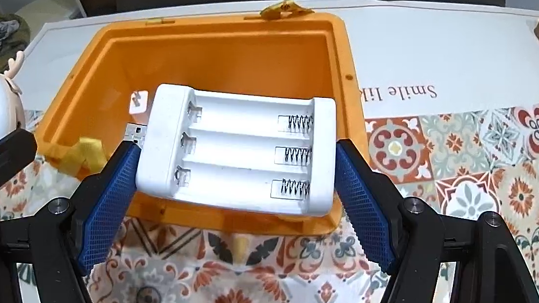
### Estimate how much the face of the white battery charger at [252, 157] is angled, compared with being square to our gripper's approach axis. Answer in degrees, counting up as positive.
42

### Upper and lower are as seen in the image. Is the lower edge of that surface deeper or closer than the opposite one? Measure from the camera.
Closer

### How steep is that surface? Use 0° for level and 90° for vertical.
19°

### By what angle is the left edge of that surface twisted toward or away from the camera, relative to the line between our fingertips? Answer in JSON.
{"direction": "away", "degrees": 4}

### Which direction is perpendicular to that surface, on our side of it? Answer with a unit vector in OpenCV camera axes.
(0.04, -0.19, -0.98)

